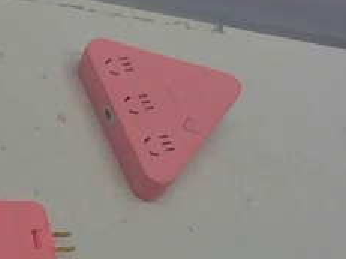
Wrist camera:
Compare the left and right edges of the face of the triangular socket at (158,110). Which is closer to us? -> Left
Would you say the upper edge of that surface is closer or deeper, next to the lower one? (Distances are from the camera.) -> Deeper
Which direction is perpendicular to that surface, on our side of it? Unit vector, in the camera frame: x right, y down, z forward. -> [0.35, -0.54, -0.76]
